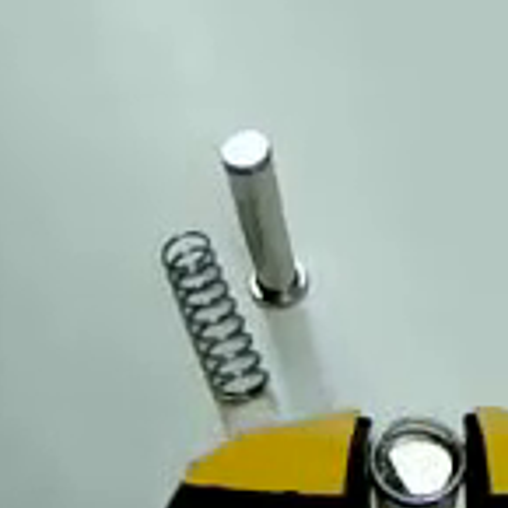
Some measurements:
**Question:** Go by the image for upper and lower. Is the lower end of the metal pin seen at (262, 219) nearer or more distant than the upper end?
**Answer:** more distant

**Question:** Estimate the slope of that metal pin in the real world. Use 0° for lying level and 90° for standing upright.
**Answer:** 90°

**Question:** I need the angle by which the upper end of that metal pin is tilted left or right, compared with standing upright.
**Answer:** 0°

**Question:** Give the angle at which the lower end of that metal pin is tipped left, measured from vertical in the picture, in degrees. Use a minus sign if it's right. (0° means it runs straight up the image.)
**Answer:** -14

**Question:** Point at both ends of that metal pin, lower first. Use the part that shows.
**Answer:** (285, 306) and (241, 131)

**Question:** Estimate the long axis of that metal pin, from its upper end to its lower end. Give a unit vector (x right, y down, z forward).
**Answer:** x=0.16, y=0.58, z=0.80

